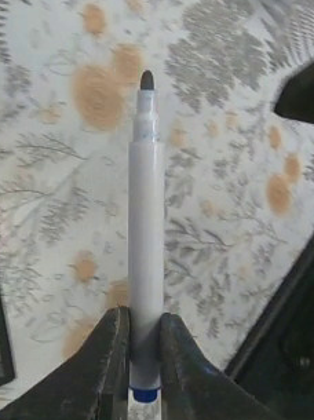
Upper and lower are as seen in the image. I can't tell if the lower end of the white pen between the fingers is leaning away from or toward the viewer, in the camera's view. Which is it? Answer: Away
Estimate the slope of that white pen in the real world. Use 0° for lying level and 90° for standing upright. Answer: 13 degrees
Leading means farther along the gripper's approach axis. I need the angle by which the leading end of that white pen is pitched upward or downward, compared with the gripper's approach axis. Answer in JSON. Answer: {"direction": "up", "degrees": 53}
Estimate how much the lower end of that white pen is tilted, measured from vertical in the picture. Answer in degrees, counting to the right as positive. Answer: 0
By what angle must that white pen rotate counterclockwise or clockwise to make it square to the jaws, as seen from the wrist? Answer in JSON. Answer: {"turn": "none", "degrees": 0}
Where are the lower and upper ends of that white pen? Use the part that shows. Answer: column 146, row 402 and column 147, row 72
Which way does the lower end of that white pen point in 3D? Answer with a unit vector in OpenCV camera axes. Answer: [-0.01, 0.99, 0.14]
